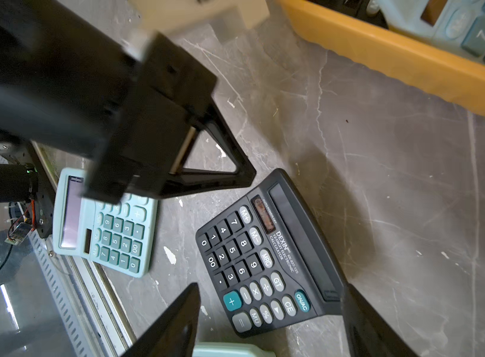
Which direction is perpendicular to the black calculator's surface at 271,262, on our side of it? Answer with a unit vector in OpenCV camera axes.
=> (-0.61, 0.07, -0.79)
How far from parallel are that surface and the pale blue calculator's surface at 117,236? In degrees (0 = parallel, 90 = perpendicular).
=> 18°
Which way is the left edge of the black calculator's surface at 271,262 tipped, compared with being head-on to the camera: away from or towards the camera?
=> away from the camera
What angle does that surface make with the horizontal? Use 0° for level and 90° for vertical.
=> 11°
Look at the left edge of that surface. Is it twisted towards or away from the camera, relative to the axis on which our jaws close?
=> away from the camera
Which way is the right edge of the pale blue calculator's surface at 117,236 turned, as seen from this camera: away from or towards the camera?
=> towards the camera
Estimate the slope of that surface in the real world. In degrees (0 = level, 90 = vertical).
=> 8°
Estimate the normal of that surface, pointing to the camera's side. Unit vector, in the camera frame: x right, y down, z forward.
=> (-0.34, 0.00, -0.94)
